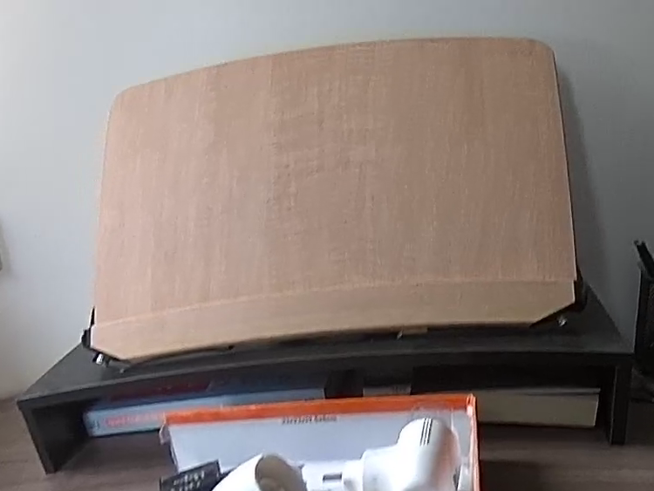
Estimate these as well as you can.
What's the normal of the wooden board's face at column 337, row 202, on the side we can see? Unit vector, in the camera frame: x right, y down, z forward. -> x=-0.18, y=-0.31, z=-0.93
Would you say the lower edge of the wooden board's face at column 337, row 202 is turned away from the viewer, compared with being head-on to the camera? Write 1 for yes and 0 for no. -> 0
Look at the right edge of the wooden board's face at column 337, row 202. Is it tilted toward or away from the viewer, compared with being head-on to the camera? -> toward
